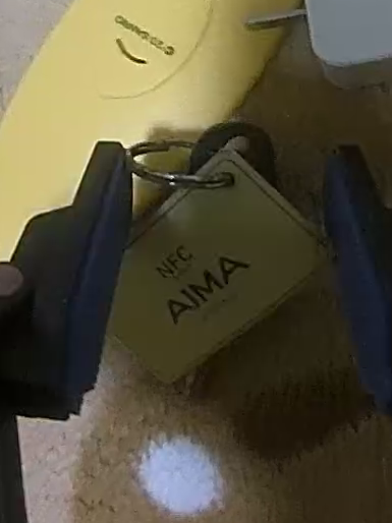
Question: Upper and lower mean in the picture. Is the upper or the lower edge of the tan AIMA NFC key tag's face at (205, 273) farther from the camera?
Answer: Lower.

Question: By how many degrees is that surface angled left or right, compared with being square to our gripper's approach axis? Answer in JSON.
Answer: {"direction": "left", "degrees": 5}

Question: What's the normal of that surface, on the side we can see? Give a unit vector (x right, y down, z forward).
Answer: x=-0.12, y=0.27, z=-0.95

